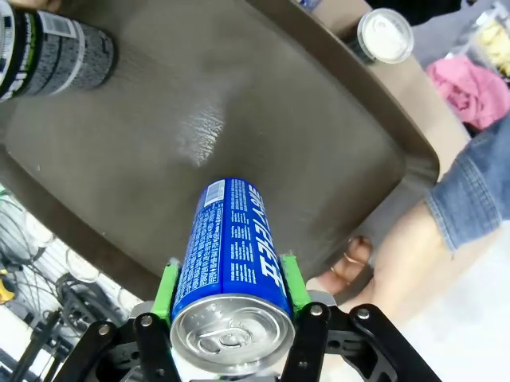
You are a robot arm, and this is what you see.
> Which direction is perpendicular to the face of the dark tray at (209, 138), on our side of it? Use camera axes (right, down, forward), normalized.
[0.04, 0.38, -0.92]
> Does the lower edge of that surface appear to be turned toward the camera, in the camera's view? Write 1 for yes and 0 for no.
0
